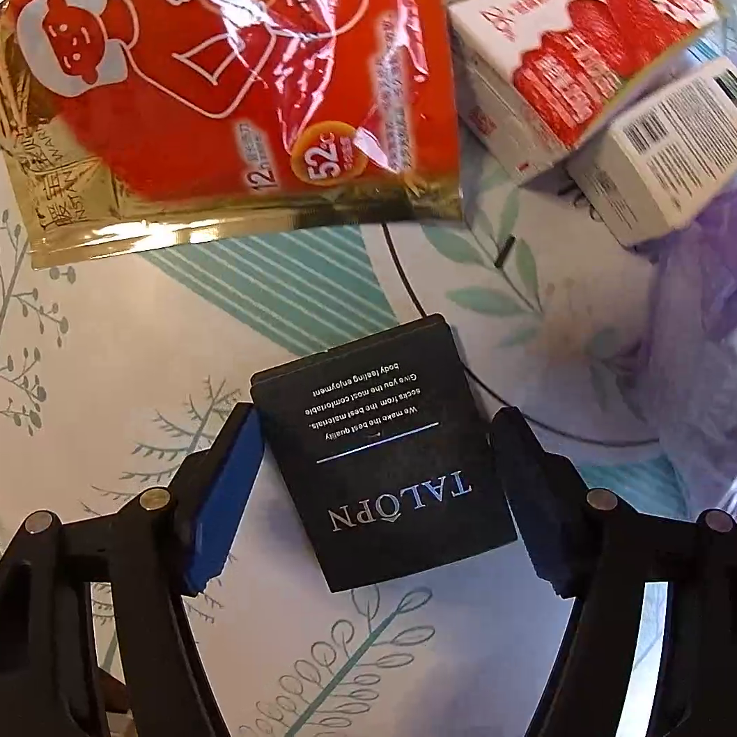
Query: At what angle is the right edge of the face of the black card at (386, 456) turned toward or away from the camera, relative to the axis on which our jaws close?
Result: Toward the camera by 2°
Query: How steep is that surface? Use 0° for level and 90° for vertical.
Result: 3°
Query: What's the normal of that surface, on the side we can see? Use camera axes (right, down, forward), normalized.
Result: [-0.04, 0.05, -1.00]
